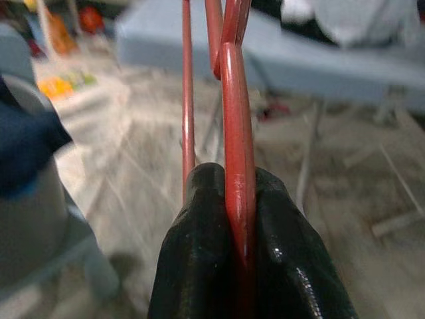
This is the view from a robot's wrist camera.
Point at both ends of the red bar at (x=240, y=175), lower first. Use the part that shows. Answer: (x=247, y=318) and (x=233, y=42)
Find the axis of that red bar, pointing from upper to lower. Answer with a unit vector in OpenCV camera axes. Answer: x=0.01, y=0.92, z=-0.40
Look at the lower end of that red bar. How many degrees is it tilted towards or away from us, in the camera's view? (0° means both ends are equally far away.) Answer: Towards by 25°.
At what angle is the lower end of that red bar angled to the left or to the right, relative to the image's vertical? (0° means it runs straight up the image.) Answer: Right by 3°.
